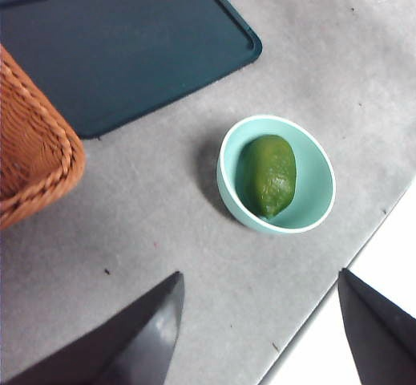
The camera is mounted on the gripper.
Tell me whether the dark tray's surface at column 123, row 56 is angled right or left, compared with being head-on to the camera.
right

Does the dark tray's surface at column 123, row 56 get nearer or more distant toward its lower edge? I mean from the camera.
nearer

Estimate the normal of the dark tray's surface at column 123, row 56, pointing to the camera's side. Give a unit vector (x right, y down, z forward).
x=0.30, y=-0.38, z=-0.87

